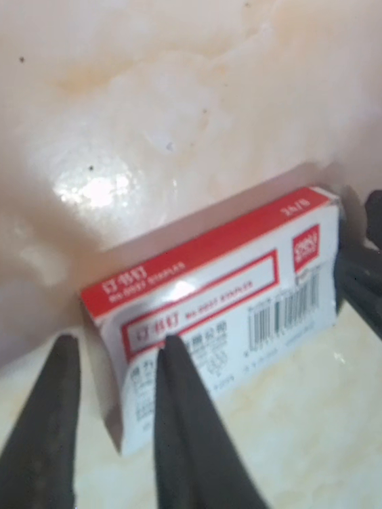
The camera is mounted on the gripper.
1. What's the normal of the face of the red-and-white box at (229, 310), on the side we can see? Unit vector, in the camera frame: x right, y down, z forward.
x=0.55, y=0.46, z=-0.70
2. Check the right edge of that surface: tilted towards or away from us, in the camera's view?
Away from us
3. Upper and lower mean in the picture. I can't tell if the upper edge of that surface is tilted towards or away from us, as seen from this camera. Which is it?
Towards us
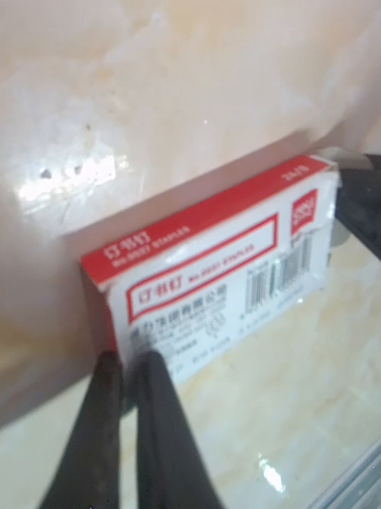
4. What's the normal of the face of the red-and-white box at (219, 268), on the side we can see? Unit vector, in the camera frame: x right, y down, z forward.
x=0.60, y=0.49, z=-0.64
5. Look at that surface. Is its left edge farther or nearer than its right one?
Nearer
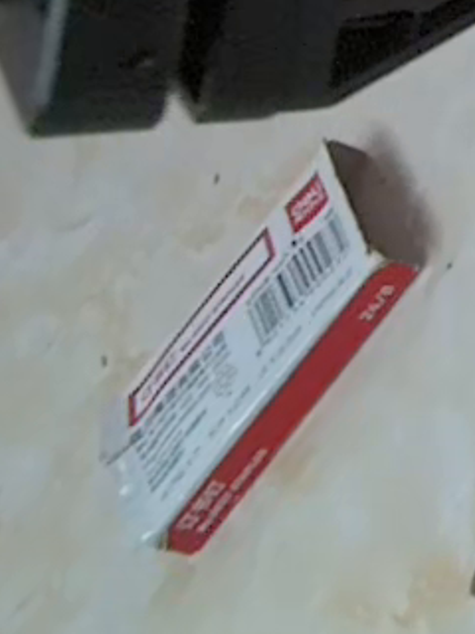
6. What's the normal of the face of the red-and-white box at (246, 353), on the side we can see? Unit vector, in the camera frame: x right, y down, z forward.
x=-0.79, y=-0.24, z=-0.57
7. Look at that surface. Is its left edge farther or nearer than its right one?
Farther
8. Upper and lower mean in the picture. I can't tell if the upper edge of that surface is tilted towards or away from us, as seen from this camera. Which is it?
Away from us
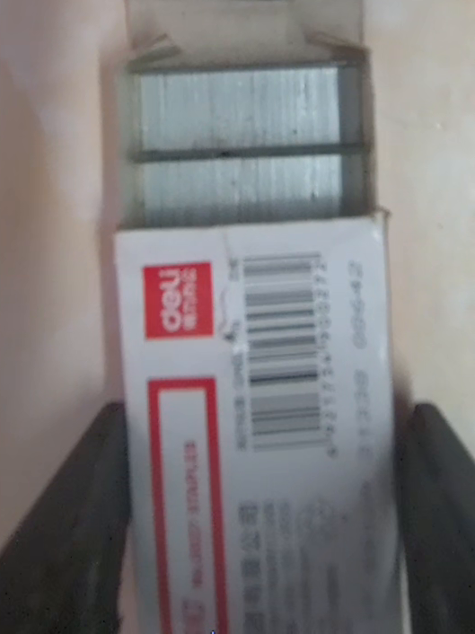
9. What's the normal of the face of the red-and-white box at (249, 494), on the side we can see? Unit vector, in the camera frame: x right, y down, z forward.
x=-0.04, y=0.38, z=-0.92
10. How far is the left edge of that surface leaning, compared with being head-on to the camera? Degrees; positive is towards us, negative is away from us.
-1
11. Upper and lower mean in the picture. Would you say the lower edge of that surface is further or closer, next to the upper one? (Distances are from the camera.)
Further
